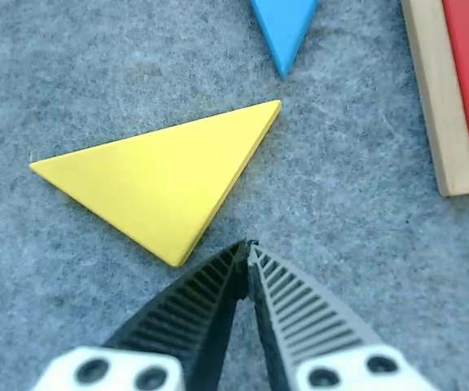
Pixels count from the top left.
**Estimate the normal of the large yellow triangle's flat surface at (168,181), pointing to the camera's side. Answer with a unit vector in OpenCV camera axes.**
x=-0.19, y=-0.10, z=-0.98

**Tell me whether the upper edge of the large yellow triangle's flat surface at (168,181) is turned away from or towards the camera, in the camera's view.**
away

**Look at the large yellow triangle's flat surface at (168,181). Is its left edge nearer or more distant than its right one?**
more distant

